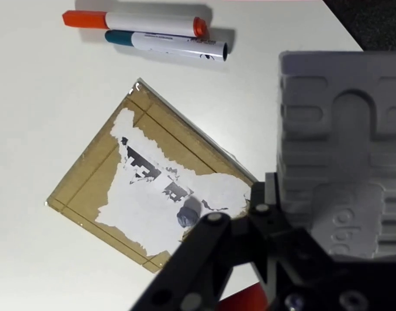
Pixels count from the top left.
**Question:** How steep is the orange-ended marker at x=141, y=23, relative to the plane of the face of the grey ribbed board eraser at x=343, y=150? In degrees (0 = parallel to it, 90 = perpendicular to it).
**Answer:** 8 deg

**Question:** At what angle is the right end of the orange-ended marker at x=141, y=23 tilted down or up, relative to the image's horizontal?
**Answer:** down by 4 deg

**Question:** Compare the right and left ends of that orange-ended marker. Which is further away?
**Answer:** left

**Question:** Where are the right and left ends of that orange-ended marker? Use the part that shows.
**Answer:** x=207, y=27 and x=62, y=17

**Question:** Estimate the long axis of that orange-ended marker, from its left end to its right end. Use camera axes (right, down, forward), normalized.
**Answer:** [0.93, 0.11, -0.35]

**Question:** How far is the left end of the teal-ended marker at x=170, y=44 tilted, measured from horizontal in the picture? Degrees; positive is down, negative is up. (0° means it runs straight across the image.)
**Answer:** -8

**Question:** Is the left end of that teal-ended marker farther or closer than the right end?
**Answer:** farther

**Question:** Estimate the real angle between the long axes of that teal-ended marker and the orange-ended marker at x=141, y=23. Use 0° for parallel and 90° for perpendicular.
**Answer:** 3 deg

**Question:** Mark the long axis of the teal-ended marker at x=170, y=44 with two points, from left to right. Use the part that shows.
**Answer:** x=104, y=35 and x=227, y=52

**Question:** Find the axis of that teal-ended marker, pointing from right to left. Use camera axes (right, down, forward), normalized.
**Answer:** [-0.92, -0.17, 0.35]

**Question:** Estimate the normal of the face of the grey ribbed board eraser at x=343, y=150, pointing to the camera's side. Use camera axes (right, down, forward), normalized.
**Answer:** [-0.23, 0.22, -0.95]

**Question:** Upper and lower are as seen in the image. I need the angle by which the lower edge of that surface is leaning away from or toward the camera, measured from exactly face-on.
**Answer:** away by 12 deg

